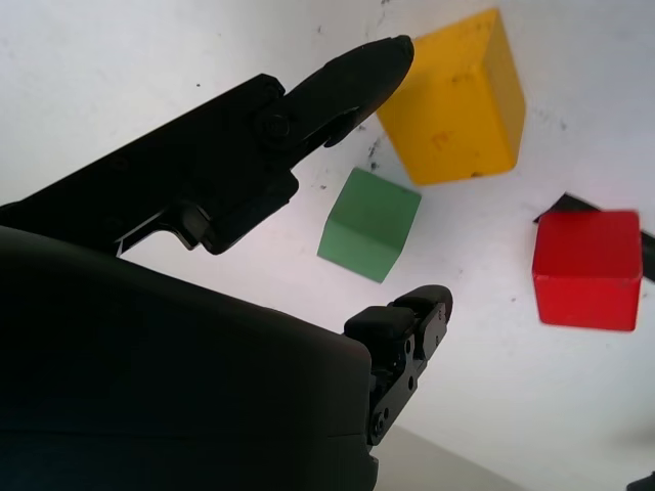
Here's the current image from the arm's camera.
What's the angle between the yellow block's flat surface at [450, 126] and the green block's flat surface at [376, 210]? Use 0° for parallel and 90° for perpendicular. 90 deg.
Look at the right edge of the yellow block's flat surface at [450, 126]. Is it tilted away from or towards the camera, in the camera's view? Towards.
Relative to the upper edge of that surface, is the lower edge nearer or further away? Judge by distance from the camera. Further away.
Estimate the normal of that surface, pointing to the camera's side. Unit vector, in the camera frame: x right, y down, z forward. x=-0.38, y=0.74, z=-0.55
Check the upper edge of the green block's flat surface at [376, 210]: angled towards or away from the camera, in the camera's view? Away.
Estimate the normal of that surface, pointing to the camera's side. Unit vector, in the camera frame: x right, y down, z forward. x=0.15, y=-0.53, z=-0.83
